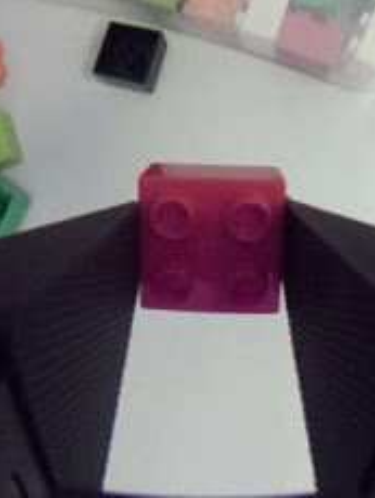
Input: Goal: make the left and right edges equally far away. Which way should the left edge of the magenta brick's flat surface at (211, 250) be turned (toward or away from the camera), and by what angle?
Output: turn it toward the camera by 2°
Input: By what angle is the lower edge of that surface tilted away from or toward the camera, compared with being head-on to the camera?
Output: away from the camera by 20°
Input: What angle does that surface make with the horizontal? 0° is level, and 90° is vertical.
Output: 18°
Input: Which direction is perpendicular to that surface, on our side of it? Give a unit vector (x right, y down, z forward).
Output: (-0.08, 0.34, -0.94)
